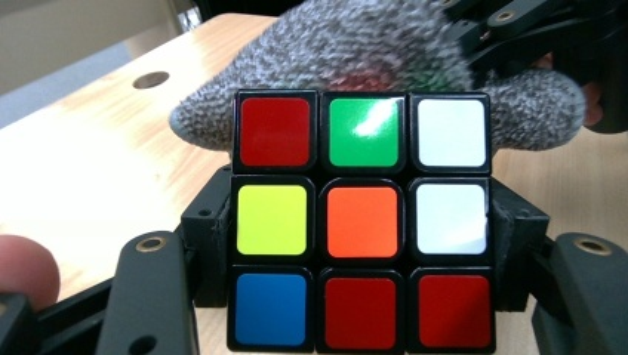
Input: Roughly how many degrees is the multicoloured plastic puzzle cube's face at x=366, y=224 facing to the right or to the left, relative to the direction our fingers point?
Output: 4° left.
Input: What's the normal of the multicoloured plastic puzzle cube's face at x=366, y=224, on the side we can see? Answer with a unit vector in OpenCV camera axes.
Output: x=-0.06, y=-0.07, z=-1.00
